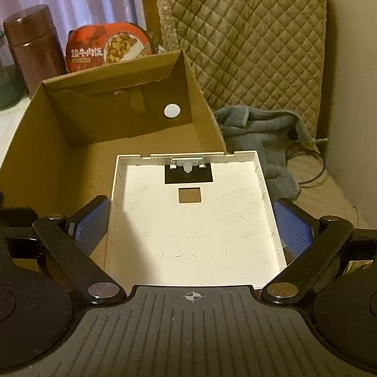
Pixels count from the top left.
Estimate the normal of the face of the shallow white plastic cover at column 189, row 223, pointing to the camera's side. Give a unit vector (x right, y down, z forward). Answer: [-0.01, -0.61, -0.79]
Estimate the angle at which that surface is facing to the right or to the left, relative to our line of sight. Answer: 0°
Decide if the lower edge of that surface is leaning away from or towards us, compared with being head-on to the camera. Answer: Towards
